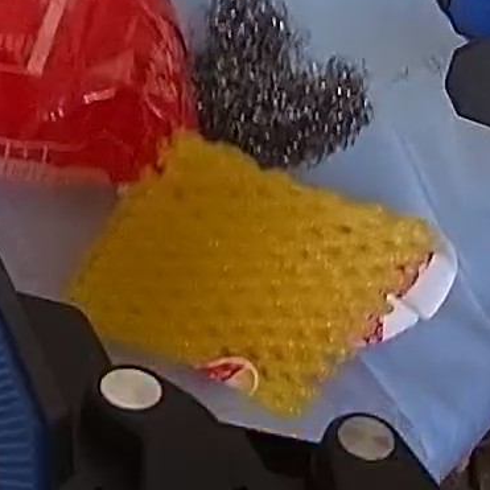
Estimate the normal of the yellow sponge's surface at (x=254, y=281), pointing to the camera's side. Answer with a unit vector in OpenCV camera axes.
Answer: [0.23, 0.54, -0.81]
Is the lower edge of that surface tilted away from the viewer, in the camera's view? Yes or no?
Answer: Yes.
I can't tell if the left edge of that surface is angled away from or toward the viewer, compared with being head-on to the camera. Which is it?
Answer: Toward the viewer.
